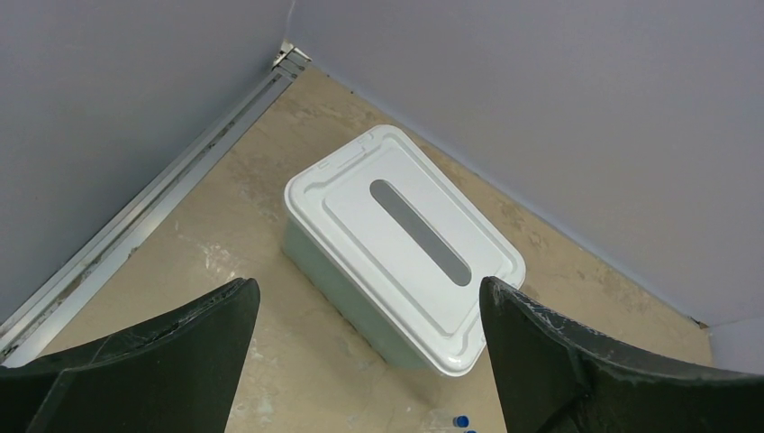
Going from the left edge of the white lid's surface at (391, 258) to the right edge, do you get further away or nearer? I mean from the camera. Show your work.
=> Normal (right, down, forward): (0.41, -0.46, -0.79)
Result: further away
